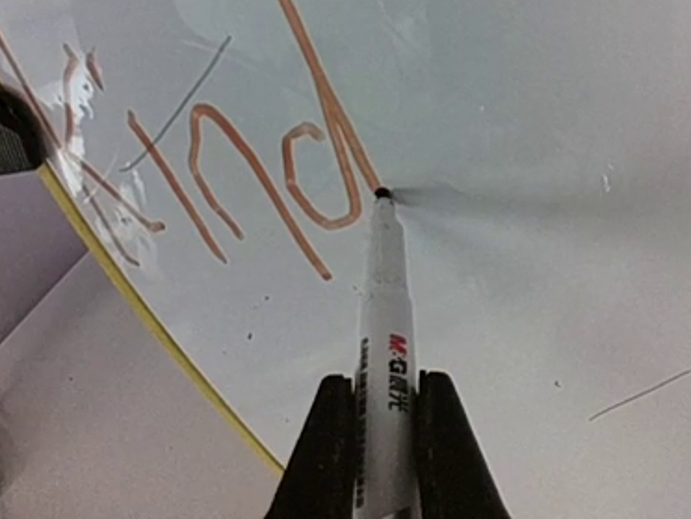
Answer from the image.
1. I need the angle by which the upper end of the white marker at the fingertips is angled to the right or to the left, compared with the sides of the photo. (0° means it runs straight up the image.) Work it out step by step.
Ends: upper (386, 188); lower (384, 518)
Result: 0°.
